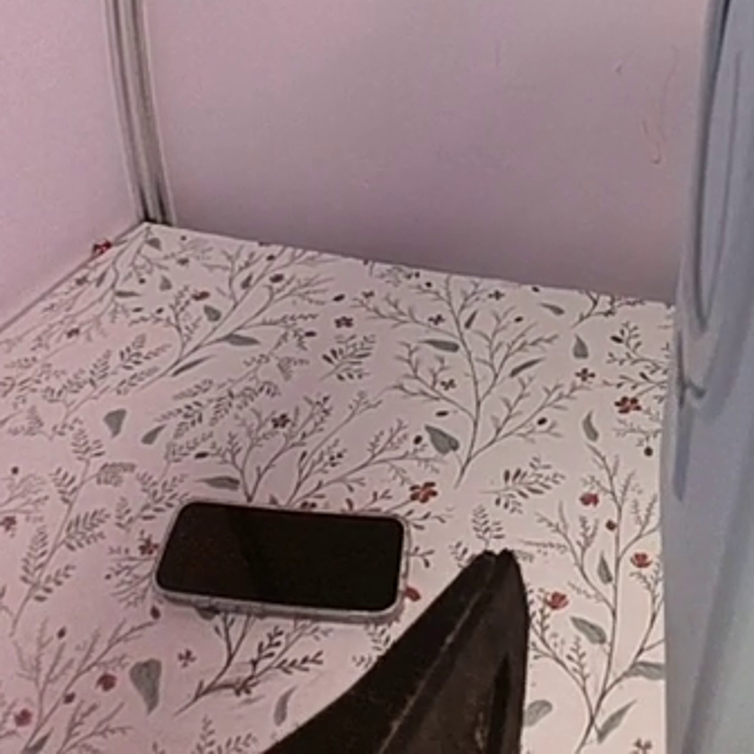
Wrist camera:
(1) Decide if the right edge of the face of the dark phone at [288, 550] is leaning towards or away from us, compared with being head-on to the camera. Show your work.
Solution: Normal (right, down, forward): (-0.09, -0.79, -0.61)
Result: towards
